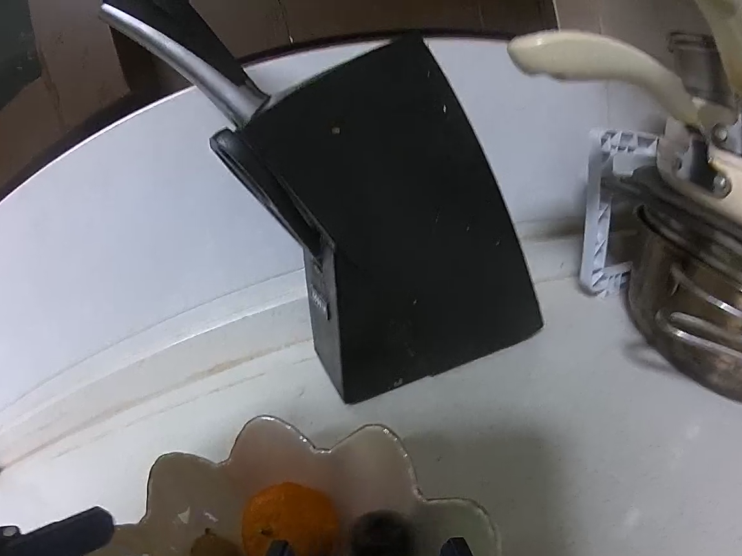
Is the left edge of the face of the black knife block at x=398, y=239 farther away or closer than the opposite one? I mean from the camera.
Closer

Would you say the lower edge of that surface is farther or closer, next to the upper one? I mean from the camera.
Farther

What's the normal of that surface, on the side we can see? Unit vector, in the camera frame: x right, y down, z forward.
x=0.33, y=0.38, z=-0.86

